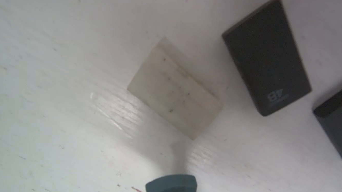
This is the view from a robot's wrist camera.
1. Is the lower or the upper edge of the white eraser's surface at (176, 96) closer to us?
The upper edge
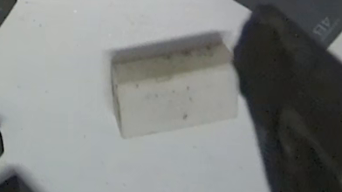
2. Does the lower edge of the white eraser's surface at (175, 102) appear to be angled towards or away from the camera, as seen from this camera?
Away from the camera
